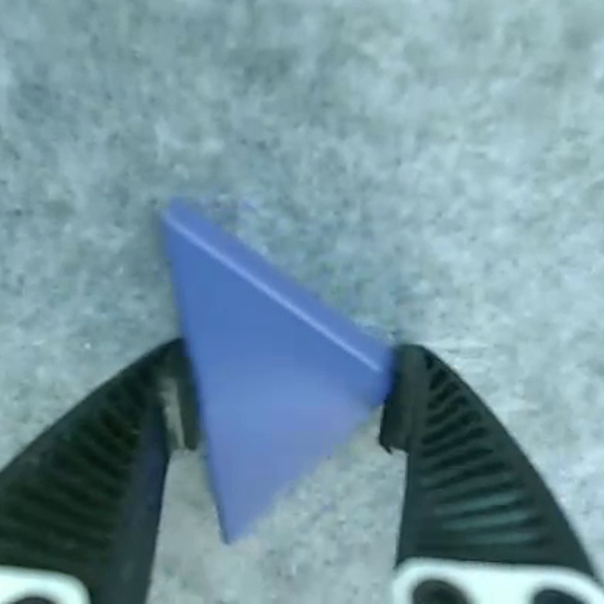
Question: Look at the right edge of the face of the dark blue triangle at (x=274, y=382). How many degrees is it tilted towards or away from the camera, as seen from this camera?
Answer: towards by 7 deg

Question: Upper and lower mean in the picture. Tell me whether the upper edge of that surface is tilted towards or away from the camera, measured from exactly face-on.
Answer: towards

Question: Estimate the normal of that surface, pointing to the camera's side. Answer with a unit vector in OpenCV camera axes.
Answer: (-0.07, 0.48, -0.88)

